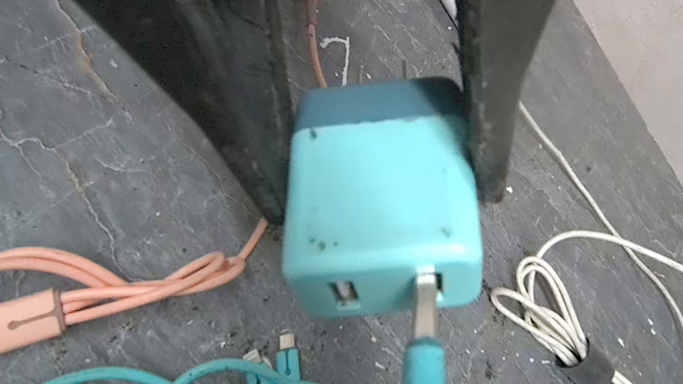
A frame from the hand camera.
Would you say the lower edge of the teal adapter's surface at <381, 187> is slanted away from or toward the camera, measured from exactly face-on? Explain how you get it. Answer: Normal (right, down, forward): [-0.17, -0.47, -0.87]
Result: Toward the camera
